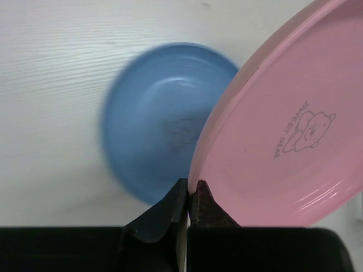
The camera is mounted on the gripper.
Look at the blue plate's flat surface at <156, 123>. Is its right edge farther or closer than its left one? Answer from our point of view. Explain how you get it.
Normal (right, down, forward): (0.27, 0.07, -0.96)
Result: farther
